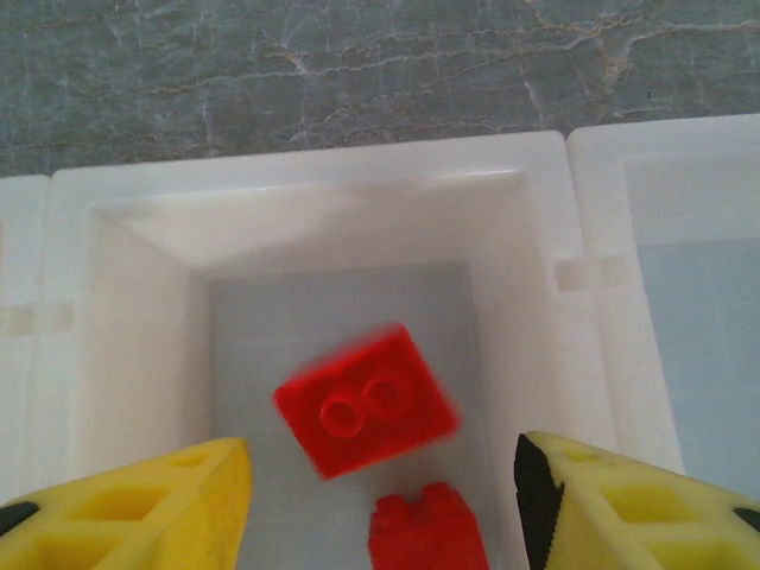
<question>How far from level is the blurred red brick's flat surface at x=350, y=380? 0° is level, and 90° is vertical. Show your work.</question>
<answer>Normal (right, down, forward): (-0.04, -0.22, -0.98)
Up: (-0.01, -0.24, -0.97)
Result: 2 degrees</answer>
